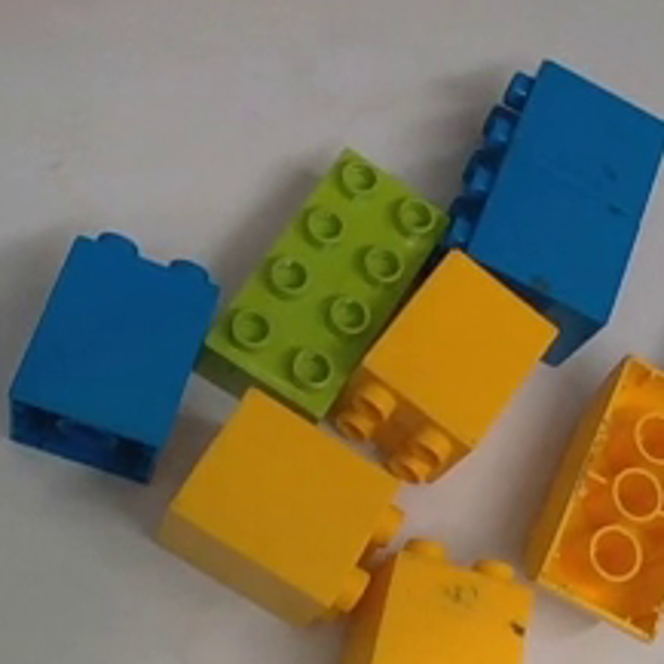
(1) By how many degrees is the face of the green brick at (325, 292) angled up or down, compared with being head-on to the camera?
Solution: 23 deg up
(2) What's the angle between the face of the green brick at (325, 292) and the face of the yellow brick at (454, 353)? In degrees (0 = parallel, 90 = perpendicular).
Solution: 3 deg
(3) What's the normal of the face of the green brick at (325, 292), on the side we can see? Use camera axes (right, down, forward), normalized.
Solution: [0.27, -0.35, -0.90]
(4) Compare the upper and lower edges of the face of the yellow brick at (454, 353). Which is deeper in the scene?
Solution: The upper edge
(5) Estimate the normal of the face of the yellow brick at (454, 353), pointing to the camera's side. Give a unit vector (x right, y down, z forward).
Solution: [0.22, -0.36, -0.91]
